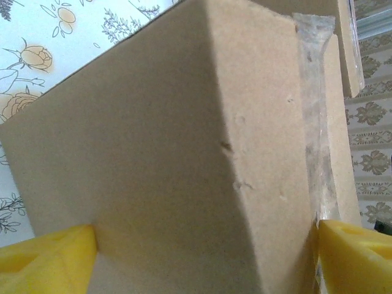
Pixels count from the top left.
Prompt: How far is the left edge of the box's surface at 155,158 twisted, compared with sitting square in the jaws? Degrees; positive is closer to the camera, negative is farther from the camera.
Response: -34

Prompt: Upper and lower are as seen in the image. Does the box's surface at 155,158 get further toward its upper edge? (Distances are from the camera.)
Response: no

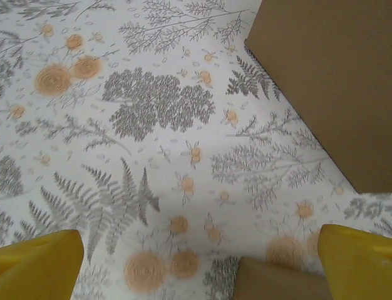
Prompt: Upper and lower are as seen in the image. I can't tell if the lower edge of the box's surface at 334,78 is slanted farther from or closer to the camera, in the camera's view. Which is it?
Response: farther

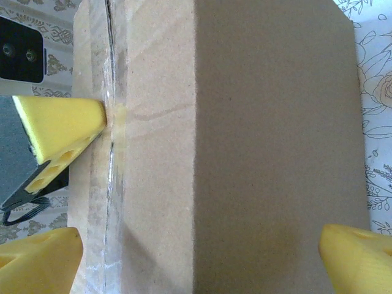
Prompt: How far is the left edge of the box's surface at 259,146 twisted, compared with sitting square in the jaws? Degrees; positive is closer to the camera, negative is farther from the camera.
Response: 41

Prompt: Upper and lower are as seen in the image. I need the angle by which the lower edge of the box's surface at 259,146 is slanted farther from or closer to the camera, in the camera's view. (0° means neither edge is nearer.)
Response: 6 degrees closer

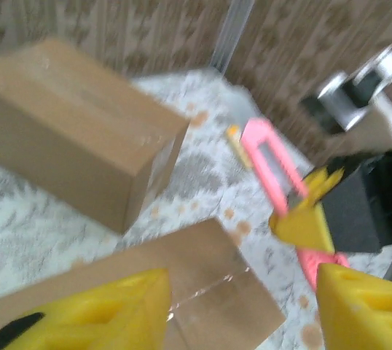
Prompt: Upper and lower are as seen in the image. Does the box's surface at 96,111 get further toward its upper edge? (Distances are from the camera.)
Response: yes

